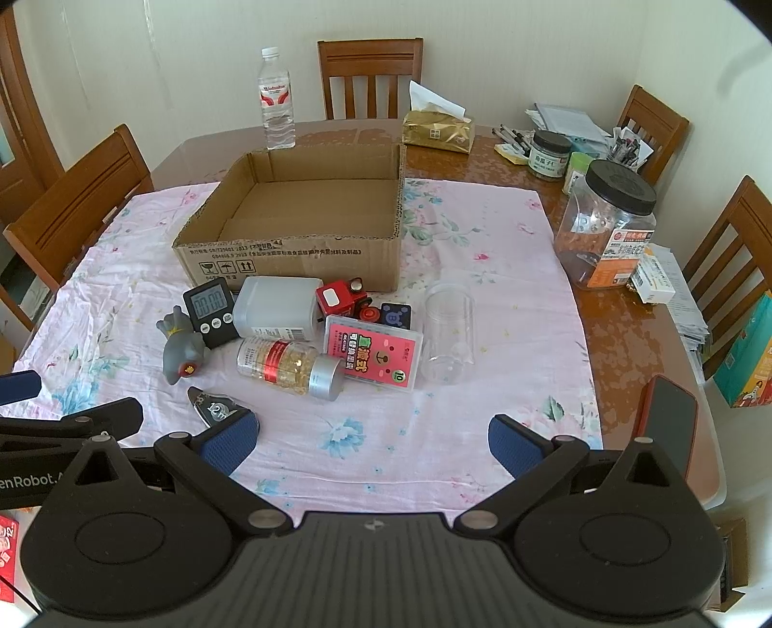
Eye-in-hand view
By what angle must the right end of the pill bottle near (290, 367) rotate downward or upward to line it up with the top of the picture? turn it upward by 17 deg
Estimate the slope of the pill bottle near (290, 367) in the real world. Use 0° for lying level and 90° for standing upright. 4 deg
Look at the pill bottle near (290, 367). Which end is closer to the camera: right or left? the right end
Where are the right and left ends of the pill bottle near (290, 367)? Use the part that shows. (344, 383) and (238, 351)
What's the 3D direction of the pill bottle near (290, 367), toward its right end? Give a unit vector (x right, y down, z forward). [0.97, 0.24, -0.10]
